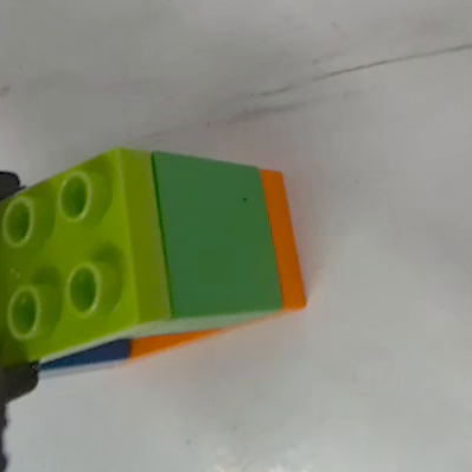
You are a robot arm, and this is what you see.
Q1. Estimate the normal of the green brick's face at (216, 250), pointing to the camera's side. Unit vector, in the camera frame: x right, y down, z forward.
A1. [0.85, -0.22, -0.47]

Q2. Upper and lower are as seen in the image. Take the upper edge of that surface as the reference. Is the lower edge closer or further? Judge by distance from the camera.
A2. closer

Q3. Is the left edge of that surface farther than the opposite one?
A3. no

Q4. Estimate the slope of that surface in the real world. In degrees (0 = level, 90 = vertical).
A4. 83 degrees

